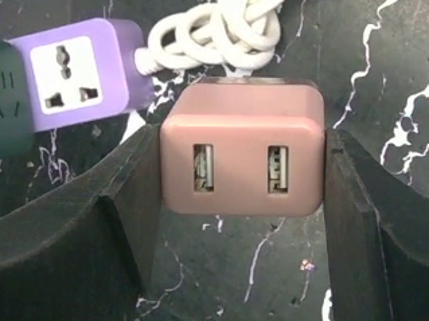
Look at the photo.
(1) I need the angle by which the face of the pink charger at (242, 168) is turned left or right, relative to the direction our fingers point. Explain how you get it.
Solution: Normal (right, down, forward): x=-0.12, y=0.26, z=-0.96
Fingers: x=0.05, y=-0.85, z=0.52
Result: left by 3°
